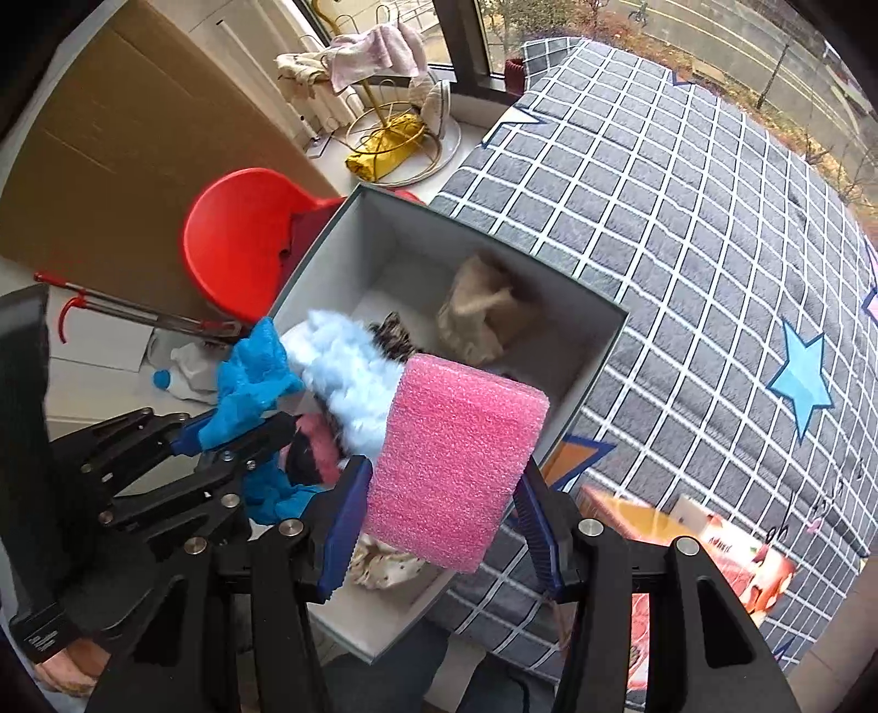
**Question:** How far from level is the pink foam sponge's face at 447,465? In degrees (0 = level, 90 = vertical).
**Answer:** 8 degrees

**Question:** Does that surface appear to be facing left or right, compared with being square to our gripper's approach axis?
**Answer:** left

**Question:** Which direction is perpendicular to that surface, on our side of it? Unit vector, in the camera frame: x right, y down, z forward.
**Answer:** (-0.20, -0.02, -0.98)

